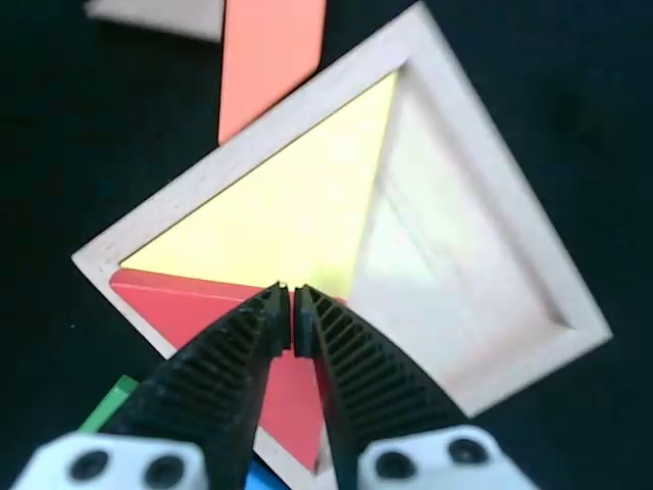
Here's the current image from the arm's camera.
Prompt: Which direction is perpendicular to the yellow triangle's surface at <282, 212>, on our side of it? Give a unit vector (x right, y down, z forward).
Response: x=0.06, y=0.31, z=-0.95

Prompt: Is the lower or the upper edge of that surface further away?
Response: The lower edge

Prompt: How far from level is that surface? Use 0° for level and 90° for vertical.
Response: 3 degrees

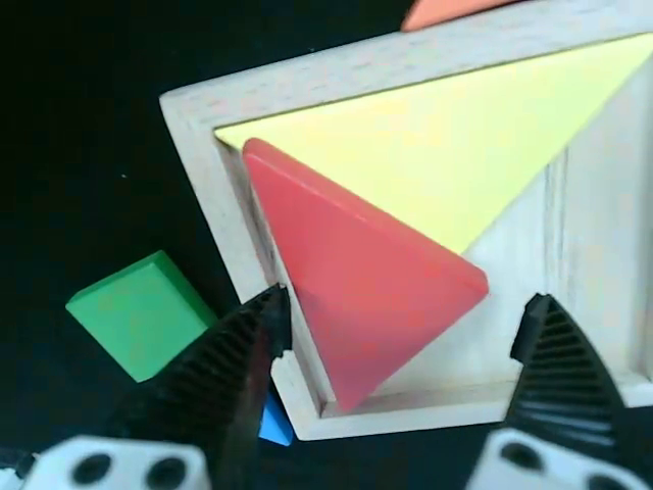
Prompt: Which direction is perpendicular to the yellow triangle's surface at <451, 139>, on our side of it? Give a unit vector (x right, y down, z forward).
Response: x=-0.03, y=0.49, z=-0.87

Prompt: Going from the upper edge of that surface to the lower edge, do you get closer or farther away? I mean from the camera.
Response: Farther away

